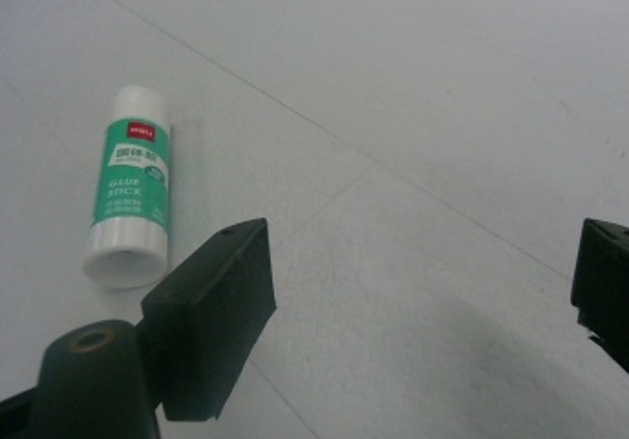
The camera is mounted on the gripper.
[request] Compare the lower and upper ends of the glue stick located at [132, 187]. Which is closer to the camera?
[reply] Lower
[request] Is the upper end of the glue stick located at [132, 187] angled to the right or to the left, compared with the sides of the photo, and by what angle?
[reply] Right by 5 degrees
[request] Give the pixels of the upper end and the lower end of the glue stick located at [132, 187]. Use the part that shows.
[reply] [141, 87] and [123, 287]
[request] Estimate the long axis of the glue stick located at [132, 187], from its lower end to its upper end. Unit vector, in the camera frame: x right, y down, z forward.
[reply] [-0.17, -0.81, 0.56]
